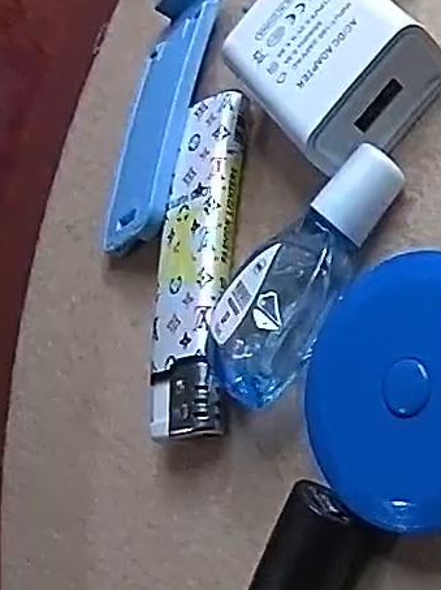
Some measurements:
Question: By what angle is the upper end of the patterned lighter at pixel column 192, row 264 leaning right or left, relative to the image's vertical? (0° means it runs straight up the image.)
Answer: Right by 8°.

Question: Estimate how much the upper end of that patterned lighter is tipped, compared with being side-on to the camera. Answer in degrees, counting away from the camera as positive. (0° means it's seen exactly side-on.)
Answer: 18

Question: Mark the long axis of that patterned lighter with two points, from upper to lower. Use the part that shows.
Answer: column 228, row 89 and column 176, row 441

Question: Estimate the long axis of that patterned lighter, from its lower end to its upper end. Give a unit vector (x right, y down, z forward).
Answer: (0.13, -0.95, 0.27)

